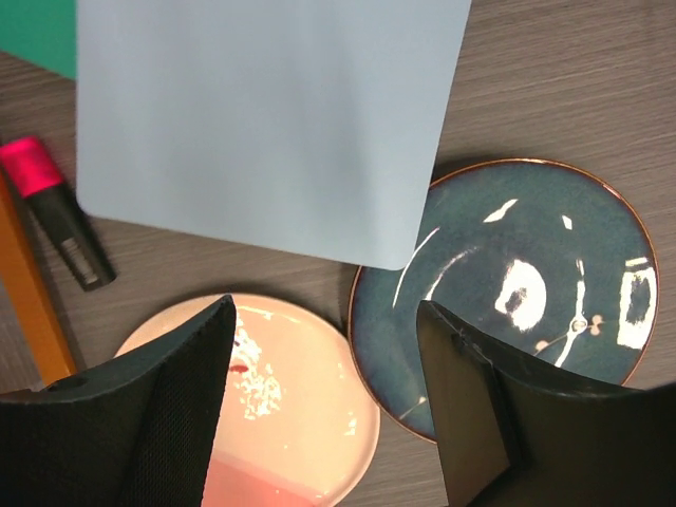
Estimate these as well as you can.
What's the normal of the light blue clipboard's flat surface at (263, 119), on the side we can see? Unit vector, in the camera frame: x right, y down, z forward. x=-0.01, y=0.24, z=-0.97
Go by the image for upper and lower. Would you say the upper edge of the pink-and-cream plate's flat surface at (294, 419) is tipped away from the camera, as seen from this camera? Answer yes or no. no
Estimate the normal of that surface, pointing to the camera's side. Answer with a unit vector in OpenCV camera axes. x=0.01, y=0.24, z=-0.97
